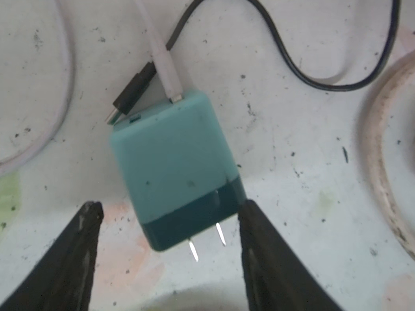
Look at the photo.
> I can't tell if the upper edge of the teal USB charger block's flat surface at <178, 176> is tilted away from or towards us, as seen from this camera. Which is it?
Towards.
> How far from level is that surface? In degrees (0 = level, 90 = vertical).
4°.
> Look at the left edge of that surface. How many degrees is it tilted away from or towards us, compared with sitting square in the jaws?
Towards by 4°.
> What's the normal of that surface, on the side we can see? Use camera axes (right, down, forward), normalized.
(0.21, 0.27, -0.94)
